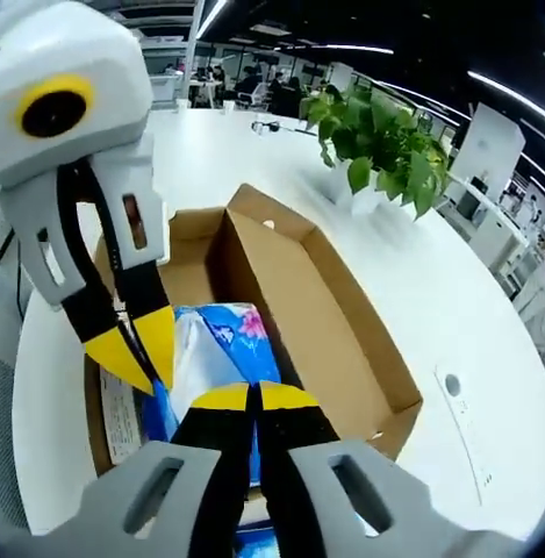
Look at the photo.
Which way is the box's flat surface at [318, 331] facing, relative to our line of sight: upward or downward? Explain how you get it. Normal (right, down, forward): [0.65, -0.63, -0.43]
Result: Up.
